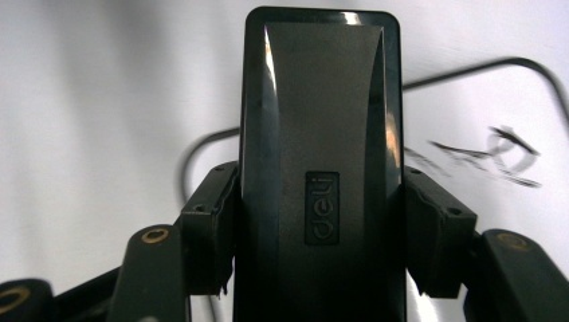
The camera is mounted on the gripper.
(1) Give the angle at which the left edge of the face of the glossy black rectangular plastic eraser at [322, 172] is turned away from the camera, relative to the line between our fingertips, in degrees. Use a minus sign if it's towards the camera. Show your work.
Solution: Normal (right, down, forward): x=0.00, y=-0.10, z=-1.00
Line between the fingertips: x=1.00, y=0.01, z=0.01
Result: 0
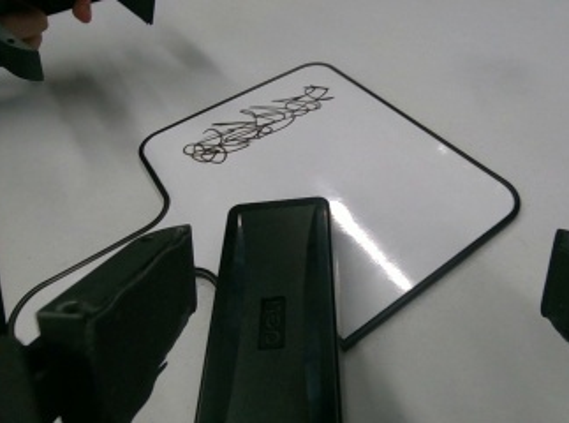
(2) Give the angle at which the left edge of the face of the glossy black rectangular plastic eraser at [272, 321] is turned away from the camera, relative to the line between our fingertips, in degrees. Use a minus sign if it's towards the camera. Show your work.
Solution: Normal (right, down, forward): x=-0.19, y=-0.63, z=-0.75
Line between the fingertips: x=0.99, y=0.01, z=-0.11
Result: 6
